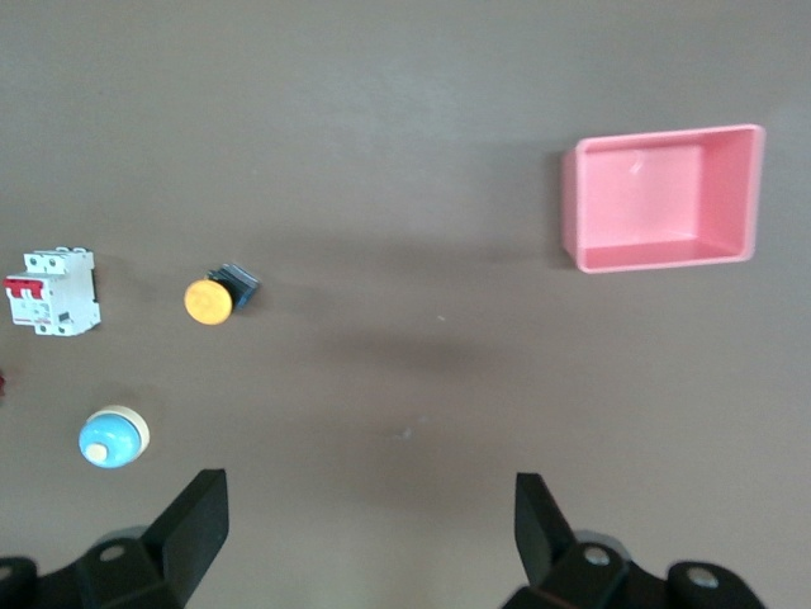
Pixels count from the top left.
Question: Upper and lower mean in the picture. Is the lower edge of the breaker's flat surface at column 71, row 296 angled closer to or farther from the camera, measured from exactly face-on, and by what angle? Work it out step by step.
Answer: Normal (right, down, forward): x=1.00, y=0.08, z=-0.06
Result: farther from the camera by 7°

